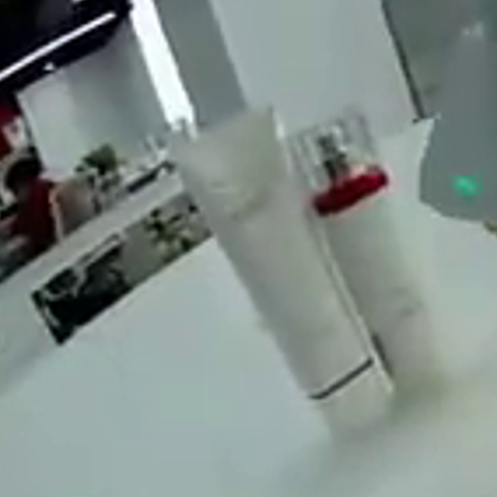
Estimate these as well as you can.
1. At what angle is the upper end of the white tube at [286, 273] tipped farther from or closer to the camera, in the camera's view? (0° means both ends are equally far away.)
Closer to the camera by 11°.
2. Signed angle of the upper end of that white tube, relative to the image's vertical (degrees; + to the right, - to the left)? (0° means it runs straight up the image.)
-28
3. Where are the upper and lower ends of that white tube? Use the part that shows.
[209, 122] and [372, 423]
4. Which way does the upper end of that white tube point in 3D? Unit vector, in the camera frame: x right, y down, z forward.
x=-0.50, y=-0.86, z=-0.13
